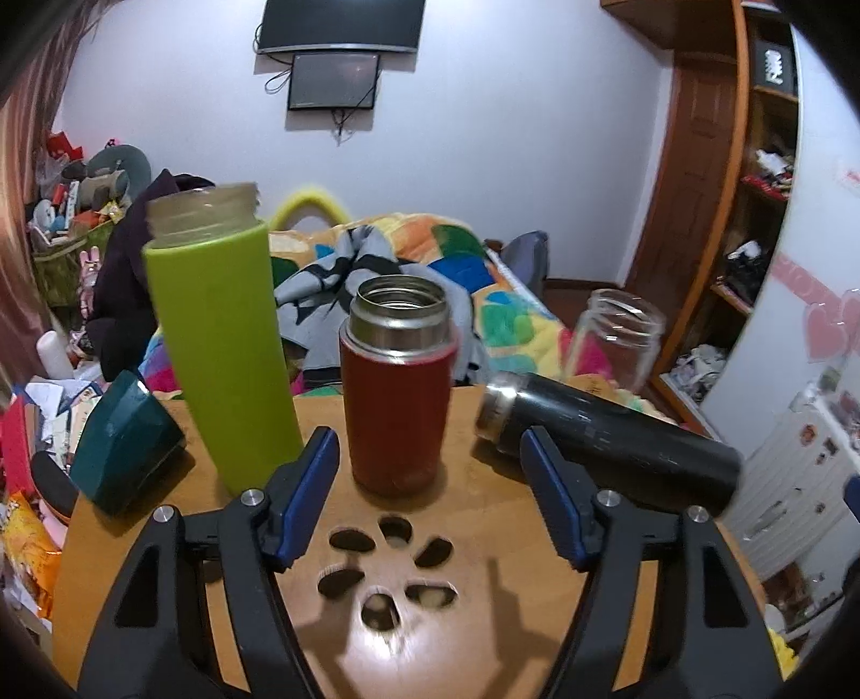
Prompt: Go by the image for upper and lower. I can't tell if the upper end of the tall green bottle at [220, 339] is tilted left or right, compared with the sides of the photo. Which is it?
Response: left

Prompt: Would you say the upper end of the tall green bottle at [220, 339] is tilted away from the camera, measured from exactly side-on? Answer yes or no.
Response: no

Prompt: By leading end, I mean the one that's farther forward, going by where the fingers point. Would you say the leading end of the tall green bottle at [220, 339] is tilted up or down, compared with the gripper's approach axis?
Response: down

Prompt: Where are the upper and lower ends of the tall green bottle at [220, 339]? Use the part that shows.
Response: [200, 188] and [269, 484]

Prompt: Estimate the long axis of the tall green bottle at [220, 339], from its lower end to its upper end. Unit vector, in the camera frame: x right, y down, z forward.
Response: x=0.08, y=-0.86, z=-0.51

